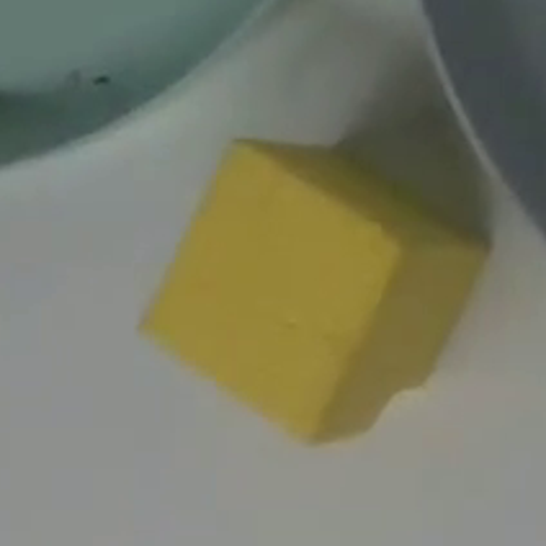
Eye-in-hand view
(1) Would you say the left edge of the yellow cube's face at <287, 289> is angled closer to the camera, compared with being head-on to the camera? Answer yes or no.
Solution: no
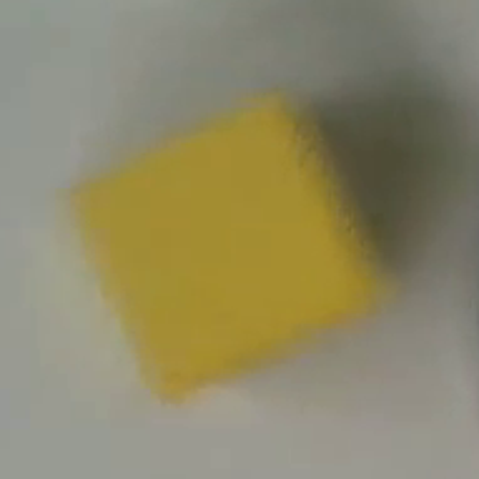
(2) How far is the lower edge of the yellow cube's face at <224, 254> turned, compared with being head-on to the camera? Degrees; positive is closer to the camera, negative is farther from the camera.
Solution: 3
